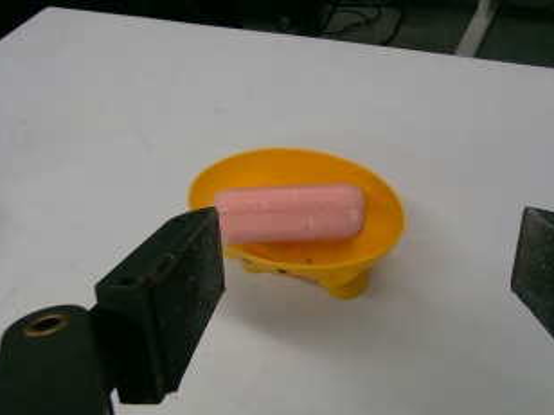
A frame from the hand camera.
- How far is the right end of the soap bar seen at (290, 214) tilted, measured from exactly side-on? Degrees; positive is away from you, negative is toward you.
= -10
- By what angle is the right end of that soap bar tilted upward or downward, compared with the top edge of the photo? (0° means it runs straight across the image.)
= 3 deg up
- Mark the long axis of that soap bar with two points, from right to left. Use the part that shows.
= (364, 211) and (213, 217)
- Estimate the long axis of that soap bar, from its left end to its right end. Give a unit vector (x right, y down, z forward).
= x=0.98, y=-0.05, z=-0.20
